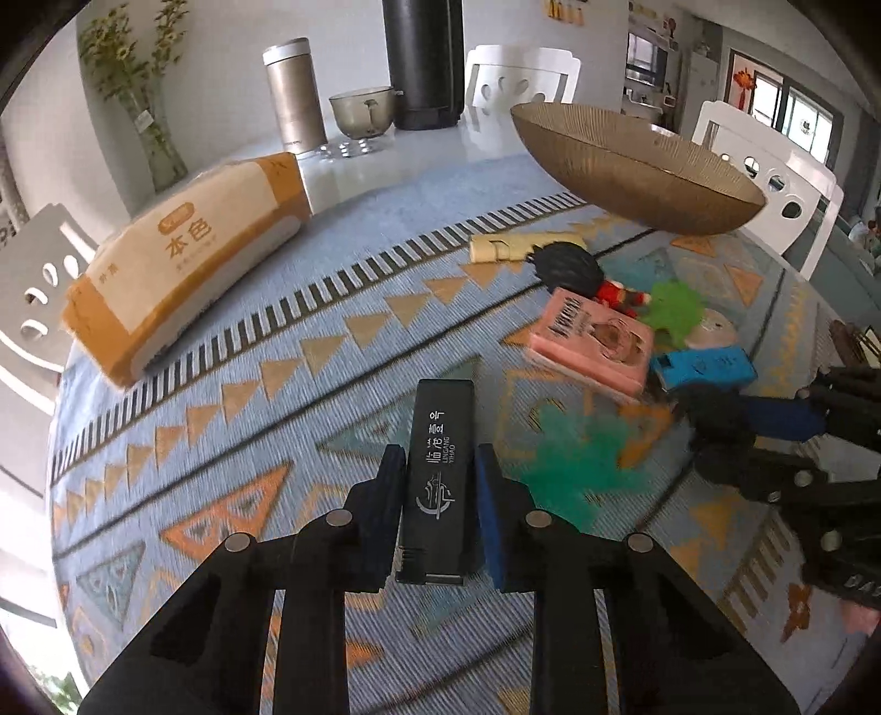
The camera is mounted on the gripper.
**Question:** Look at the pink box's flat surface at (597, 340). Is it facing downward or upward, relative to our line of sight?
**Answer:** up

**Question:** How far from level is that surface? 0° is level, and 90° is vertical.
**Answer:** 1 degree

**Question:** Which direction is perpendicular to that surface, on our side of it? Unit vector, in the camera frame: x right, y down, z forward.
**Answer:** x=-0.05, y=-0.61, z=-0.79

